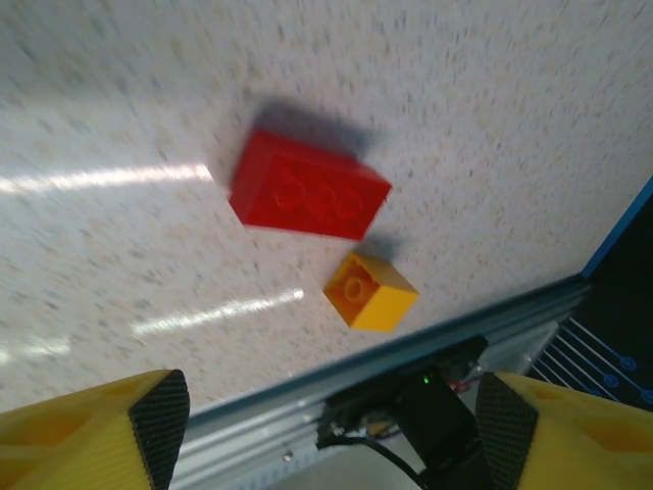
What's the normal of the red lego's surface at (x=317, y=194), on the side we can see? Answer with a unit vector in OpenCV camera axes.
(0.48, 0.57, -0.67)
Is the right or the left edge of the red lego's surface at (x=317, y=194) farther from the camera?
Right.
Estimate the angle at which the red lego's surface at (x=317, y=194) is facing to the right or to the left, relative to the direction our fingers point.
Right by 30°.
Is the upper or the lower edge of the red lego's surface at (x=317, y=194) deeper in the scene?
Lower.
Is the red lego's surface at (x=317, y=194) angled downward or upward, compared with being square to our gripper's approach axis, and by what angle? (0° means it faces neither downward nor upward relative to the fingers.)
Down by 14°.
